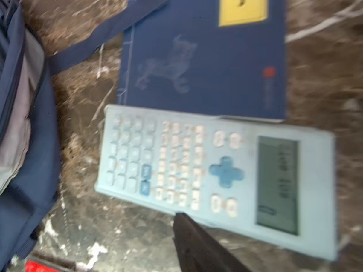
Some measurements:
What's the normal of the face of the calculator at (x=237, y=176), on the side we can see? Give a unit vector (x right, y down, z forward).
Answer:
[0.07, -0.03, -1.00]
